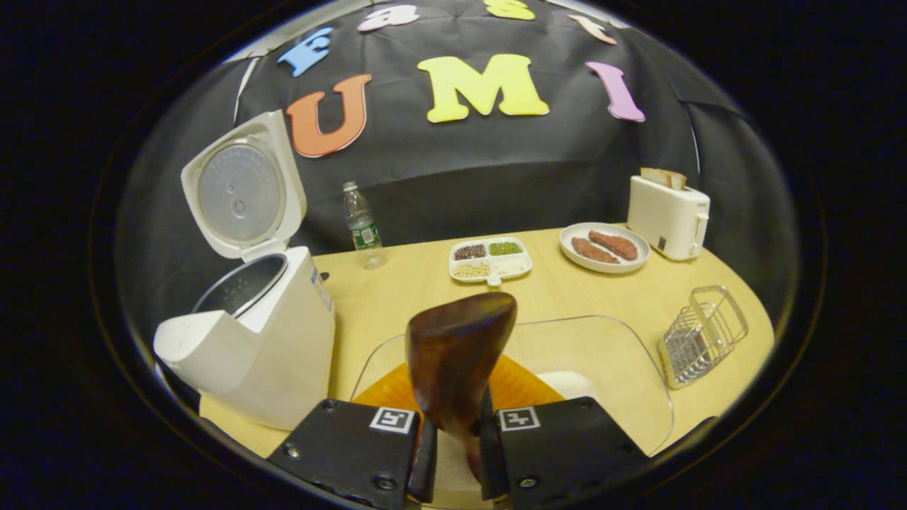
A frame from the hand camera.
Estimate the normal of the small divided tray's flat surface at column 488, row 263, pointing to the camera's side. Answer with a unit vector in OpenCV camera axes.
(-0.15, -0.86, -0.49)
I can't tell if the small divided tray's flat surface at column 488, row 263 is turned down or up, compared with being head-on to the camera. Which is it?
up
